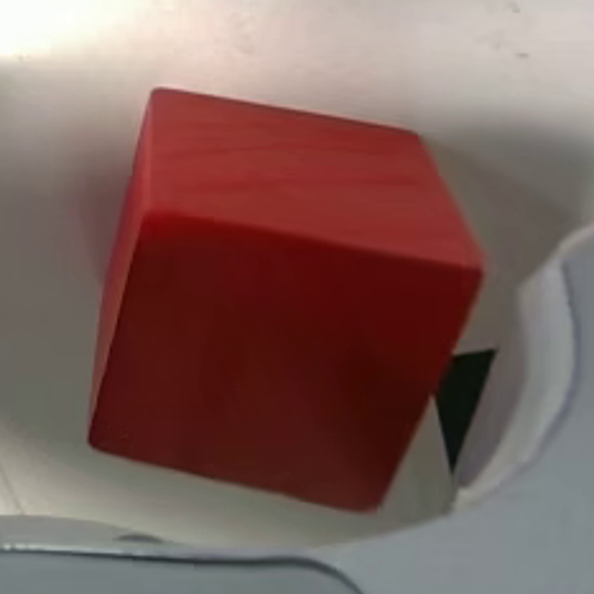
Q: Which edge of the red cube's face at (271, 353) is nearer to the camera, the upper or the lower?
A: The upper edge
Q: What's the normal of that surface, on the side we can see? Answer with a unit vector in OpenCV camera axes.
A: (0.07, 0.44, -0.90)
